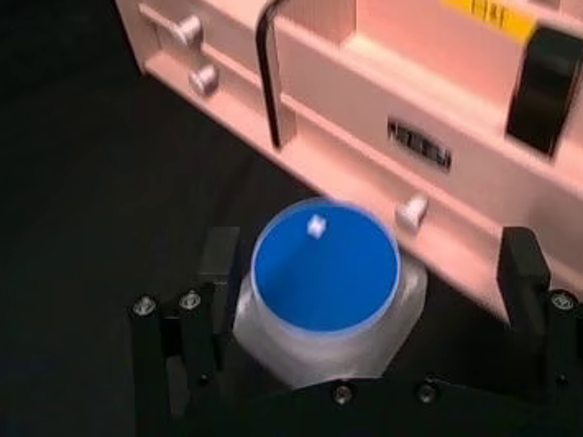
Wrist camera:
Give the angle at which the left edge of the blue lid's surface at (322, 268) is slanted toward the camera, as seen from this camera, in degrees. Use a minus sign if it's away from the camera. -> -3
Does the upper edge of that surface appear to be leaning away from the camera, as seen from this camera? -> Yes.
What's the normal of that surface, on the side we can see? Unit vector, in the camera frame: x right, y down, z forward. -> (-0.09, -0.52, -0.85)
